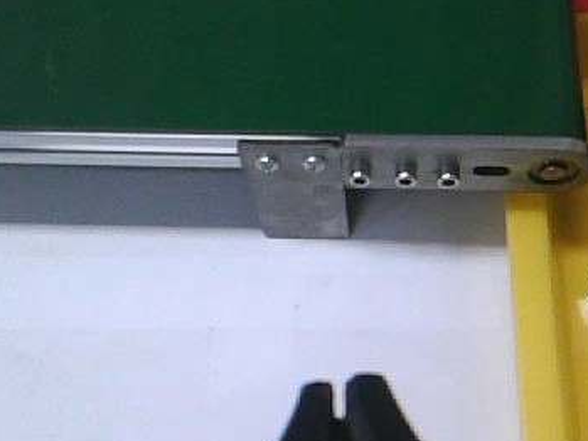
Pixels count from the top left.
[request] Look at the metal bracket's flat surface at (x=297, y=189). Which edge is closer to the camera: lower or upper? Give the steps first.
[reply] Normal (right, down, forward): [-0.06, 0.89, -0.45]
Result: Upper.
